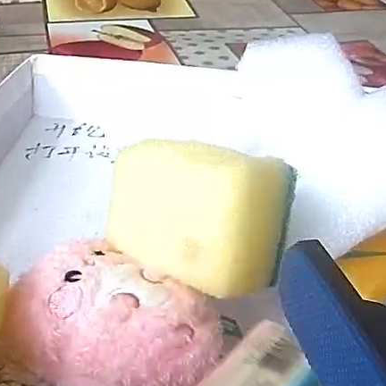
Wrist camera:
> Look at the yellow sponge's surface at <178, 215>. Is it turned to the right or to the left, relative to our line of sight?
Left.
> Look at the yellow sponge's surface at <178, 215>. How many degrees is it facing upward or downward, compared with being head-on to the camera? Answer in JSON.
{"direction": "down", "degrees": 3}
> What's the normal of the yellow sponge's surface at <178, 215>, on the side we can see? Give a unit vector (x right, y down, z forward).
x=-0.53, y=0.01, z=-0.85
